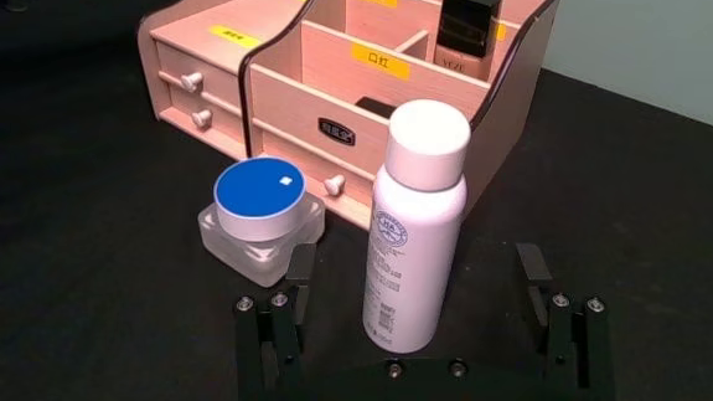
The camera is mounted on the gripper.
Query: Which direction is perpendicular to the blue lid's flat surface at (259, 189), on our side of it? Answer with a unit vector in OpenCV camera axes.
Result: (0.02, -0.71, -0.70)
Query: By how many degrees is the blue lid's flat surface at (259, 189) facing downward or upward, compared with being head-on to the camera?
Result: Upward by 47 deg.
